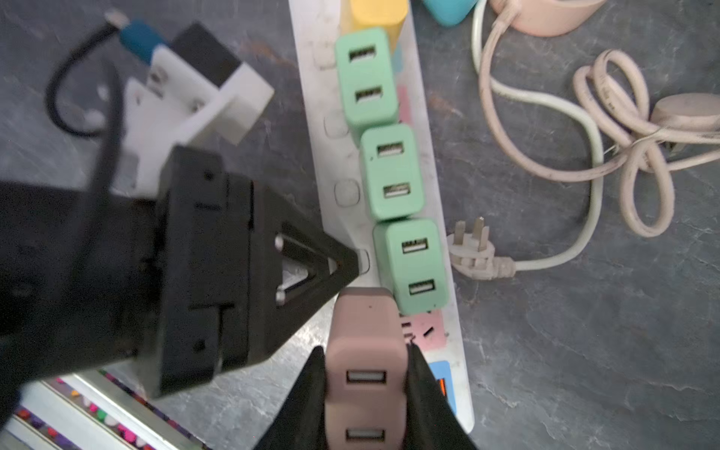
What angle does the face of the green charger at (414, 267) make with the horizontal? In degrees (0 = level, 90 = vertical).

1 degree

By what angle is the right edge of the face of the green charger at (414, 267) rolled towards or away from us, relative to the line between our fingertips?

Away by 3 degrees

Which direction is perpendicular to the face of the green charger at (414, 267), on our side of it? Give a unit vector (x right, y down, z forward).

x=0.05, y=0.02, z=-1.00

